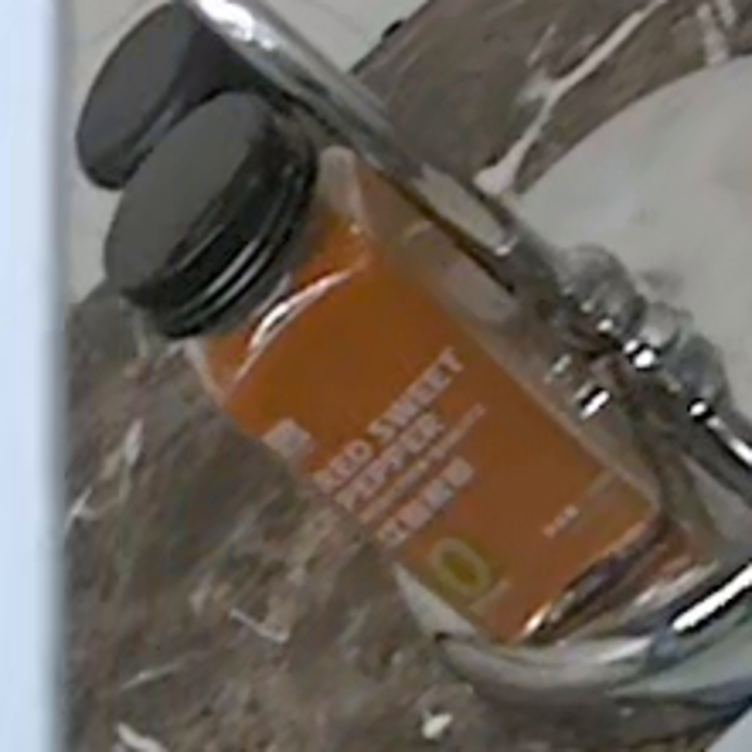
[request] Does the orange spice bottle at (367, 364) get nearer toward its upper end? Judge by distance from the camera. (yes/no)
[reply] yes
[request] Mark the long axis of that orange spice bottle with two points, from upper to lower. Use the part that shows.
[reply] (157, 136) and (590, 605)
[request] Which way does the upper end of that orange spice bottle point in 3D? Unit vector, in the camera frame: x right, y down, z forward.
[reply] [-0.63, -0.64, -0.44]
